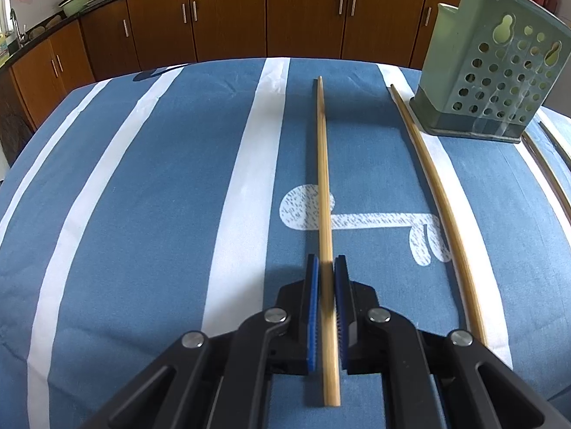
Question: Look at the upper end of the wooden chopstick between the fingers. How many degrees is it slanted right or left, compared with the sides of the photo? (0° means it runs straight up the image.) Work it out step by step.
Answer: Ends: upper column 319, row 76; lower column 331, row 406
Result: 2 degrees left

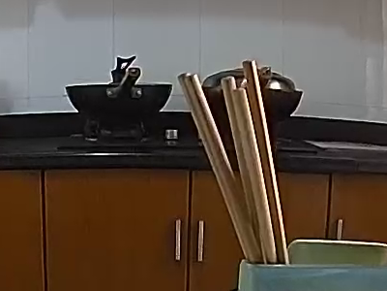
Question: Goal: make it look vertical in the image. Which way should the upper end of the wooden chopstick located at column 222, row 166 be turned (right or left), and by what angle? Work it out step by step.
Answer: Ends: upper column 185, row 73; lower column 256, row 261
Result: turn it 21 degrees right

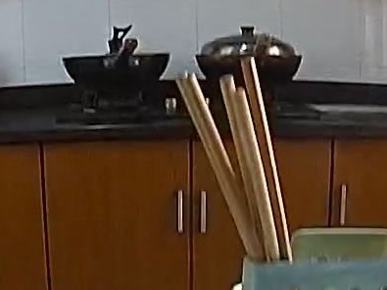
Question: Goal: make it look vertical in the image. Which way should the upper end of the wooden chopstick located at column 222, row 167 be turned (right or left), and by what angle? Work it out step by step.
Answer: Ends: upper column 183, row 74; lower column 258, row 260
Result: turn it 22 degrees right

